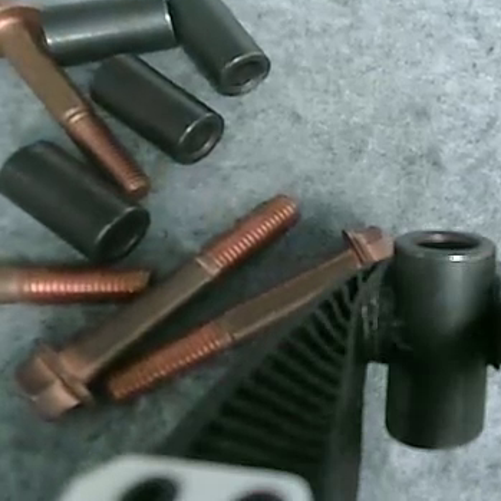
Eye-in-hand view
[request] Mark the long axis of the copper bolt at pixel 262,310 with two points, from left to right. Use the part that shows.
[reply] 111,397 and 390,237
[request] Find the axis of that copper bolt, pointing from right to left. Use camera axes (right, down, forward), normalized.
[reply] (-0.88, 0.48, -0.03)
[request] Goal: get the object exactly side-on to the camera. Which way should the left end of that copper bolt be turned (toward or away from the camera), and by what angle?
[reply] 0°
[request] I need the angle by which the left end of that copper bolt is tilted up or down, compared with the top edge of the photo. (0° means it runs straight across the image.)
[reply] 30° down
